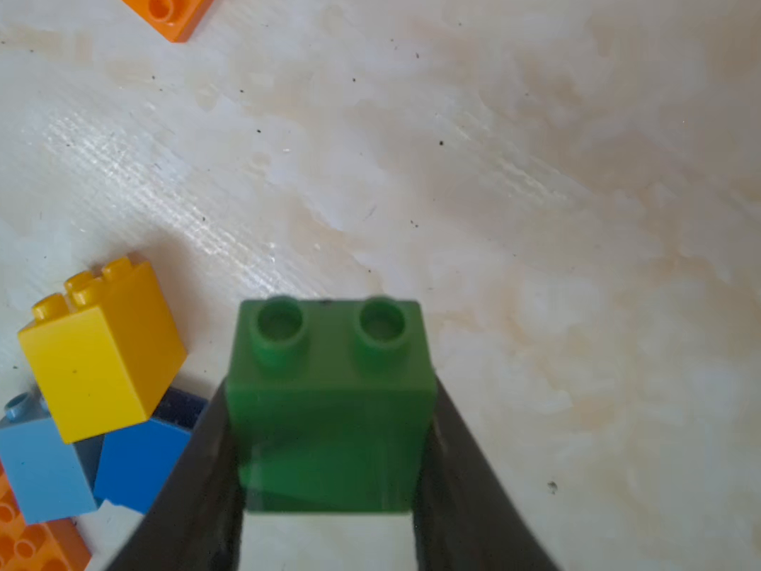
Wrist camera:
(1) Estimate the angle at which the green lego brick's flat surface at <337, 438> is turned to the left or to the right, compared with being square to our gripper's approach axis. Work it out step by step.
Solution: Normal (right, down, forward): (0.07, 0.65, -0.75)
Fingers: (-0.09, -0.68, 0.72)
Result: left by 1 degree
